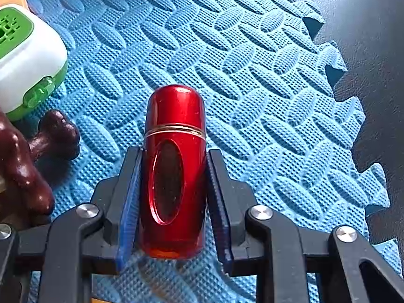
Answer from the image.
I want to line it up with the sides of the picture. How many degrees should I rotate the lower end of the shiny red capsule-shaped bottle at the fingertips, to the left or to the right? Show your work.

Ends: lower column 170, row 258; upper column 176, row 84
Result: Turn it right by 2°.

